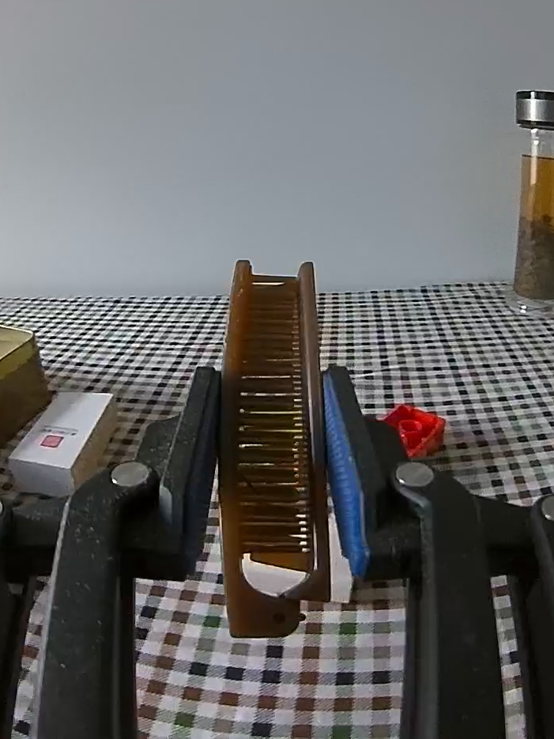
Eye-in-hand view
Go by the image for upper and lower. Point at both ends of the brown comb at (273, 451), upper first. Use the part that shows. (270, 261) and (275, 637)
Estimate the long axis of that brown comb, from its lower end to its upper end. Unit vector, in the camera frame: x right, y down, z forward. [-0.02, -0.88, 0.47]
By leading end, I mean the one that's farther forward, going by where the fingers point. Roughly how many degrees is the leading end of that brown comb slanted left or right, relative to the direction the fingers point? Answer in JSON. {"direction": "none", "degrees": 0}
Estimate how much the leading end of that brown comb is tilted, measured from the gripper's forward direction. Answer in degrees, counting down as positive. -33
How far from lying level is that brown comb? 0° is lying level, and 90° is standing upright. 33°
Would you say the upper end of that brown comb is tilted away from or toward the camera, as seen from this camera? Away
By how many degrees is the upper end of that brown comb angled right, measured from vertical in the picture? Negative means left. -1
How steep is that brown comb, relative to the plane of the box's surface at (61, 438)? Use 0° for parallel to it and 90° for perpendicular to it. 32°
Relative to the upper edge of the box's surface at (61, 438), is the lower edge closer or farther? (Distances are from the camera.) Closer
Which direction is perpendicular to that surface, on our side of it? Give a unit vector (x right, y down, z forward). [-0.03, -0.87, -0.50]
